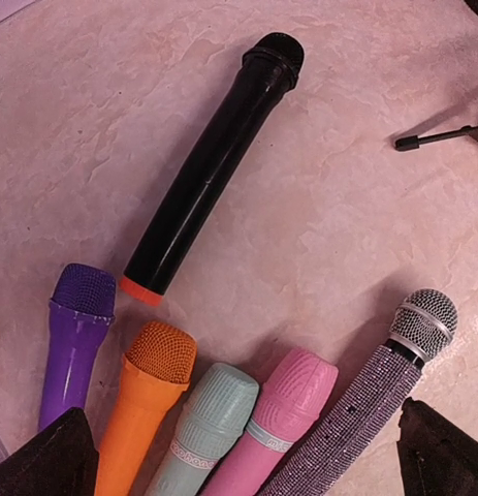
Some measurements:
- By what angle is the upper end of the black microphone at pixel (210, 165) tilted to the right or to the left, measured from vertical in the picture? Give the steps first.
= Ends: upper (289, 36); lower (139, 299)
Result: right by 30 deg
